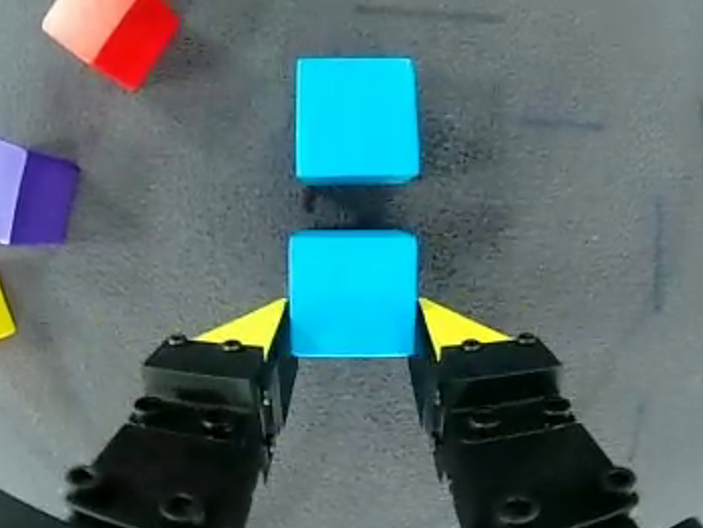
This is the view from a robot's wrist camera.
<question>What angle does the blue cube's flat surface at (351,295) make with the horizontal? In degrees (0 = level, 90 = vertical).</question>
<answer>3 deg.</answer>
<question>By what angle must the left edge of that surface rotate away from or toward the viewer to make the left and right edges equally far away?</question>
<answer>0 deg.</answer>
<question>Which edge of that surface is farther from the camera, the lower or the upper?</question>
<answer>Lower.</answer>
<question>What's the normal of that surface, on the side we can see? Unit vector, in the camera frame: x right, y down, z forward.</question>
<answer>x=0.00, y=0.16, z=-0.99</answer>
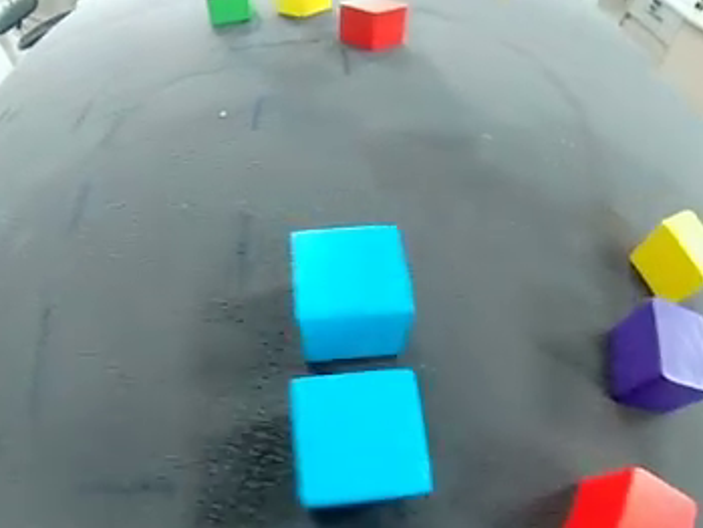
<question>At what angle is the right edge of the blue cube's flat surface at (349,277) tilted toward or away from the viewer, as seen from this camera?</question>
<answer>Away by 3 deg.</answer>
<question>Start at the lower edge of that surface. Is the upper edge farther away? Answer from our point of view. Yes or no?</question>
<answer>Yes.</answer>
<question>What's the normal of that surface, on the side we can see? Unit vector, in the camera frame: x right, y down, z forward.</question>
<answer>x=0.04, y=-0.59, z=-0.81</answer>
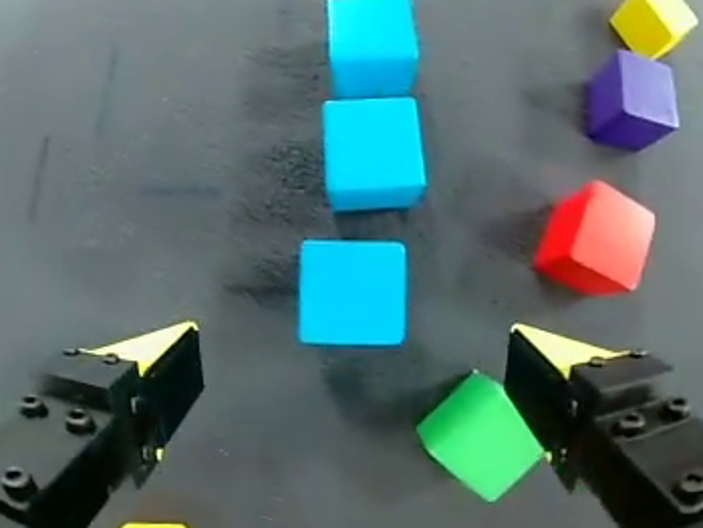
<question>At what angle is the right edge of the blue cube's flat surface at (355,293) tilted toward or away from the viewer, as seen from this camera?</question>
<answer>0 deg.</answer>
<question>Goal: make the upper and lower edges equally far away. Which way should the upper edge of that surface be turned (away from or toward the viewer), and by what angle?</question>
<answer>Turn it toward the viewer by 3 deg.</answer>
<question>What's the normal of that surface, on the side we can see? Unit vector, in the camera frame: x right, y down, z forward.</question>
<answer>x=-0.01, y=-0.12, z=-0.99</answer>
